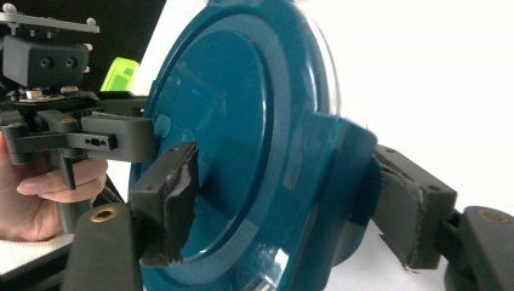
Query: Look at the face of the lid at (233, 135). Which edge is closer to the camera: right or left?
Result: Right.
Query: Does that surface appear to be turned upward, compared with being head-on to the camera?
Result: Yes.
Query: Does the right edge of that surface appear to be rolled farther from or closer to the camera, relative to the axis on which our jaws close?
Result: Closer.
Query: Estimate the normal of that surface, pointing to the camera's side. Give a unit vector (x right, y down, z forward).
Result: (-0.72, -0.20, -0.66)
